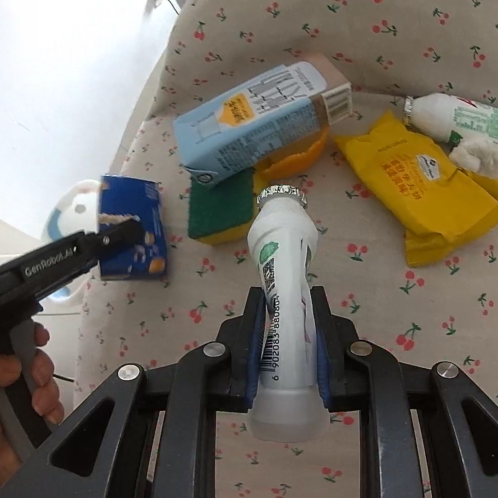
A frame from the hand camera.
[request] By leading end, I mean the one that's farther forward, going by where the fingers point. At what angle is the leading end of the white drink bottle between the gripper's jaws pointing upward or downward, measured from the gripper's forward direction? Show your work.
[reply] Ends: upper x=280, y=185; lower x=295, y=442
Axis, lower to upper (right, down, forward): [0.03, -0.84, 0.55]
Fingers: [0.13, -0.34, 0.93]
Result: 37 deg up
